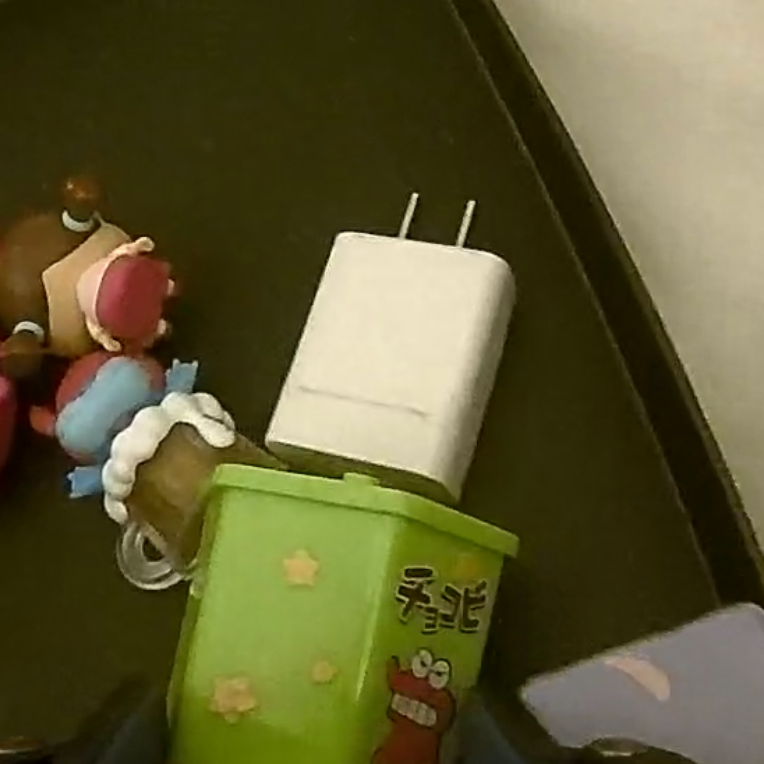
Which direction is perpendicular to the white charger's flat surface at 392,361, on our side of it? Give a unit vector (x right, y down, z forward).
x=-0.26, y=-0.43, z=-0.86
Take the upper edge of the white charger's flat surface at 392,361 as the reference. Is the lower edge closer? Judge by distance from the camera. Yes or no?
Yes.
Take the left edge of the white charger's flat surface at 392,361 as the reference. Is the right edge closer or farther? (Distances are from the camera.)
Closer.
